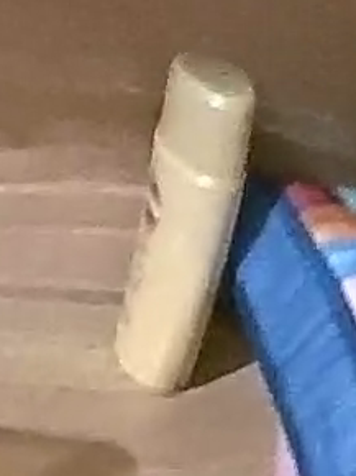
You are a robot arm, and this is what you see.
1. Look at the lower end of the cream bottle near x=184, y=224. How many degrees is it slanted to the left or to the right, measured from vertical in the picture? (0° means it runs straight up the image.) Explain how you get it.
Ends: lower x=143, y=386; upper x=215, y=59
Result: 12° left
